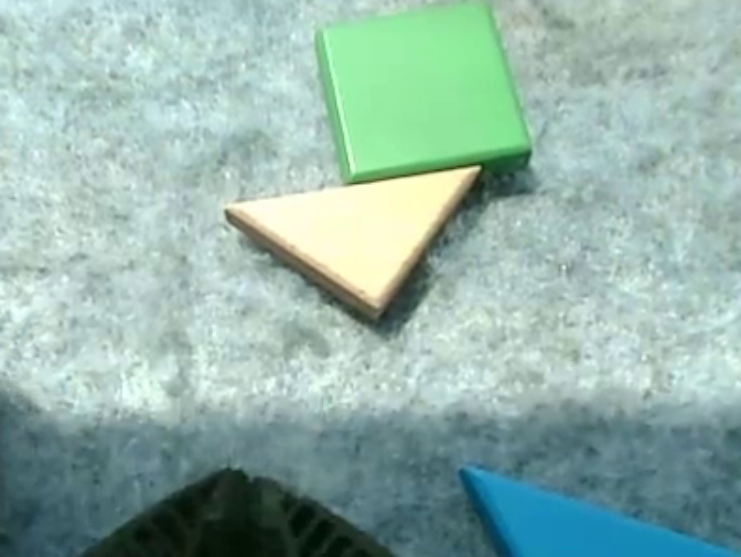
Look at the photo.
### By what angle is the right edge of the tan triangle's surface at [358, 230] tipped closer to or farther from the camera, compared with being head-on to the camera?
3° farther from the camera

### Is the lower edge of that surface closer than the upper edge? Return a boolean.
true

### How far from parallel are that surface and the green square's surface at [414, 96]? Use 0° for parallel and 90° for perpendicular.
1°

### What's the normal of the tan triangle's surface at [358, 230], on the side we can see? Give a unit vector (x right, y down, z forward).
[0.06, -0.36, -0.93]

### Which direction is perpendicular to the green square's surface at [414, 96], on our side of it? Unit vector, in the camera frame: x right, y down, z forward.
[0.04, -0.35, -0.93]

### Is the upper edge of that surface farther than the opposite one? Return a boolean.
true

